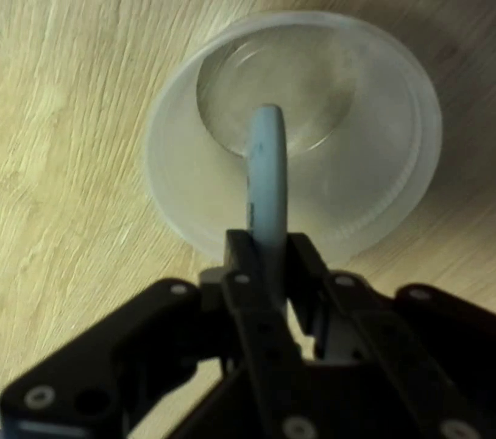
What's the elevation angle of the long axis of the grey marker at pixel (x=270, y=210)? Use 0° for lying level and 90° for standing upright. 44°.
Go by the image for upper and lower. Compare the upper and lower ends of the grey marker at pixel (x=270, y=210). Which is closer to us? The lower end.
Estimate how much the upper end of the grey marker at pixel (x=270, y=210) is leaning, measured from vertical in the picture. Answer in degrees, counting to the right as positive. -2
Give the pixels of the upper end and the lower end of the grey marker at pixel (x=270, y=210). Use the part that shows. (x=266, y=105) and (x=274, y=314)
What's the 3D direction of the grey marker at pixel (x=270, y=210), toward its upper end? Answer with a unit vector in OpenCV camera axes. (-0.03, -0.99, 0.16)
